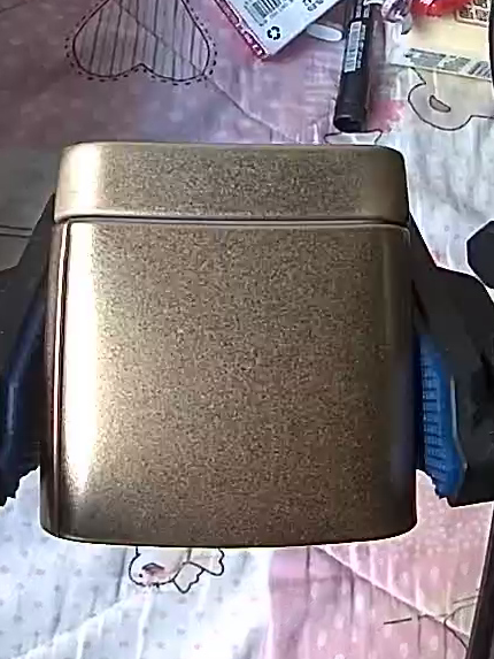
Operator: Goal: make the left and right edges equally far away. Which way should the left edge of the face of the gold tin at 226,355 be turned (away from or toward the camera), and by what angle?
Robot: turn it 4° away from the camera
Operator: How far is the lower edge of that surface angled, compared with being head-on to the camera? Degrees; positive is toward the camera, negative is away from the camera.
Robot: 0
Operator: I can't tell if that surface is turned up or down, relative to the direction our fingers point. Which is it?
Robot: up
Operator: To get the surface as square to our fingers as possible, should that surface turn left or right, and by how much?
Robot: turn it 4° left
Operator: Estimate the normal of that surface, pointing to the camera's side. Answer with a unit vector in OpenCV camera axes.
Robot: x=0.10, y=-0.03, z=-0.99
